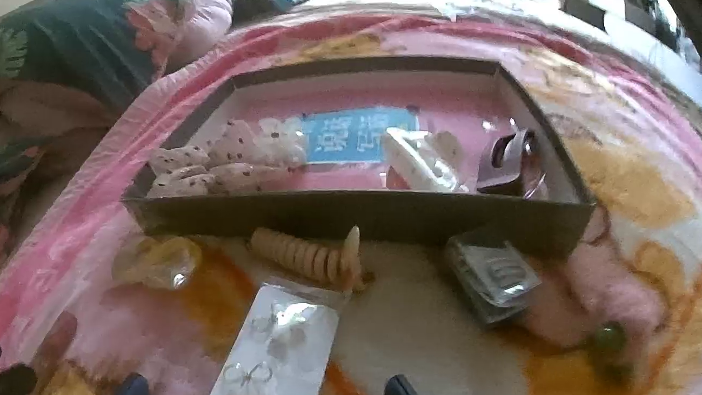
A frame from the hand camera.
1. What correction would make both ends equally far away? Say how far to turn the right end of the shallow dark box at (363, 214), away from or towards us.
Turn it away from us by 13°
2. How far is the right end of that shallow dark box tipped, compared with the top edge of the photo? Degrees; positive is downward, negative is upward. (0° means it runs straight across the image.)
2
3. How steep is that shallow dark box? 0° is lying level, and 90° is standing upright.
0°
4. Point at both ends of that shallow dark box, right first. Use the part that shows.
(594, 236) and (126, 221)
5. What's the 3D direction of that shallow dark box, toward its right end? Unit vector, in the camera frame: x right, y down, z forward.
(0.99, -0.01, -0.17)
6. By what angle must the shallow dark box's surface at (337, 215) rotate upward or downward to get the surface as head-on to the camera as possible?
Turn it upward by 45°
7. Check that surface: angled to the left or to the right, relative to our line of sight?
To the left
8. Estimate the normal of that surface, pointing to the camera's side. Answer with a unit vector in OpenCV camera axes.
(-0.13, 0.66, -0.74)
